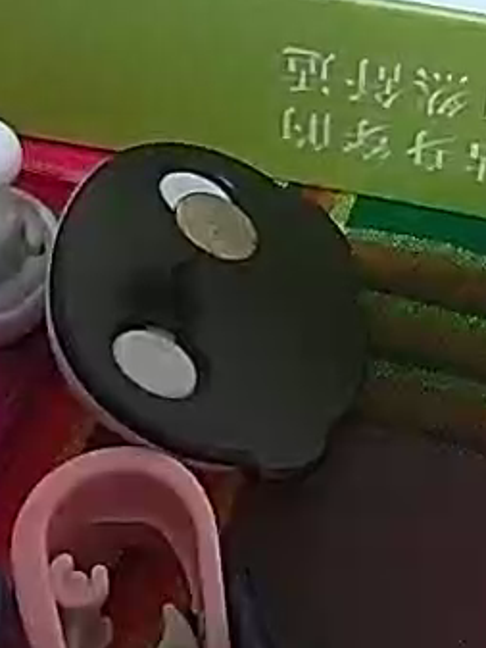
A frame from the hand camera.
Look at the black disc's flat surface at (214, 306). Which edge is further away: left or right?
the right edge
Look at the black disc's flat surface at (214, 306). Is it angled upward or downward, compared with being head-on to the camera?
upward
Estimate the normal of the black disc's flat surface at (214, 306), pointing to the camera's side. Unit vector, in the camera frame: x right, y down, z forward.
(0.39, -0.52, -0.76)
